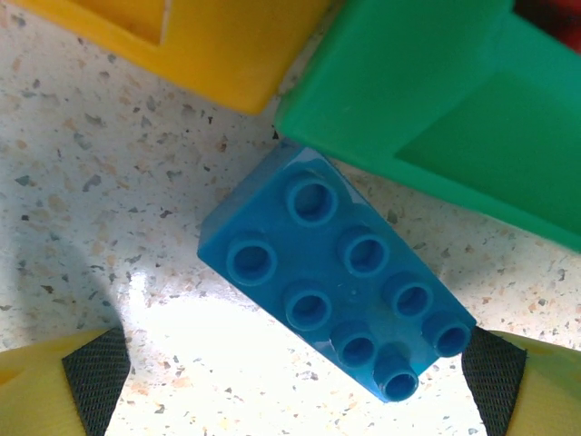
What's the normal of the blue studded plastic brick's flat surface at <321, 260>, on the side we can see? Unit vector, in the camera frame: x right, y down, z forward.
[0.19, 0.34, -0.92]
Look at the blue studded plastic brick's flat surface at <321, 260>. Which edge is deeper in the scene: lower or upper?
The lower edge.
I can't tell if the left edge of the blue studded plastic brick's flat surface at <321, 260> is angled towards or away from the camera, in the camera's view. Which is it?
Towards the camera.
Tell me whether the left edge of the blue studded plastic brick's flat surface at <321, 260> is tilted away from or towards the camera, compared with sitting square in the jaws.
Towards the camera.
